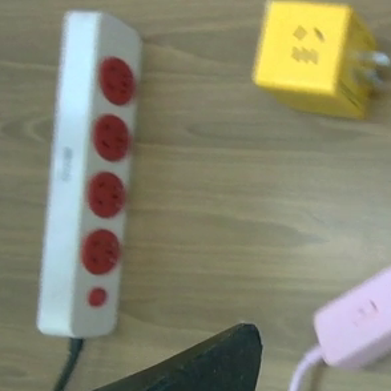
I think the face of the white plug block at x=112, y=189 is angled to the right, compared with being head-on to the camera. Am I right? Yes
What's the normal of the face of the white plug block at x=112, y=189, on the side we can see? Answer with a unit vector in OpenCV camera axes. [0.78, 0.02, -0.63]
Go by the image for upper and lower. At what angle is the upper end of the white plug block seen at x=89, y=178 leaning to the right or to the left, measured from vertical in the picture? Right by 5 deg
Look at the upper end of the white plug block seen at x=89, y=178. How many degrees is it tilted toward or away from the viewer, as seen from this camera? Away by 7 deg
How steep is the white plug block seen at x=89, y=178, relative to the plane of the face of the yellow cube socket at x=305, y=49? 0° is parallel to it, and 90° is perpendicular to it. 2 deg
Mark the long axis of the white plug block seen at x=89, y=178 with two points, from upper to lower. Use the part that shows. x=103, y=12 and x=77, y=337
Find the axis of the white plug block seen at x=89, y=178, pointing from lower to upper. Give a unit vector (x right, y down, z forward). [0.10, -0.99, 0.11]
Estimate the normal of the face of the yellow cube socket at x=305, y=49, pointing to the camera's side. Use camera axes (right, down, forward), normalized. [-0.57, -0.17, -0.80]
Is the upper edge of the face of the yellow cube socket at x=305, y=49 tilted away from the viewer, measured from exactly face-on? Yes
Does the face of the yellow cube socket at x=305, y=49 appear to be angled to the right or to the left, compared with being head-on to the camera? Left
